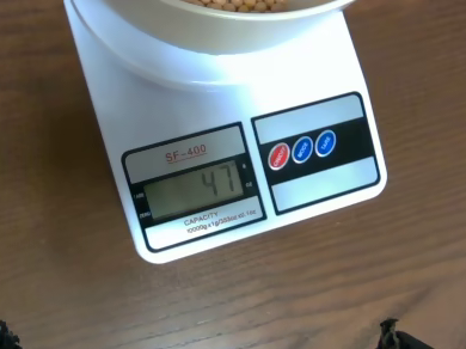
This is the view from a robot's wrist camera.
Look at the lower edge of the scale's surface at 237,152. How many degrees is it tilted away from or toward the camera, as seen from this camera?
8° toward the camera
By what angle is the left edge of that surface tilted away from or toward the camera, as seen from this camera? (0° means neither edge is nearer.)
14° toward the camera
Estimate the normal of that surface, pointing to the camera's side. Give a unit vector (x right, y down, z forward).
(0.24, -0.08, -0.97)
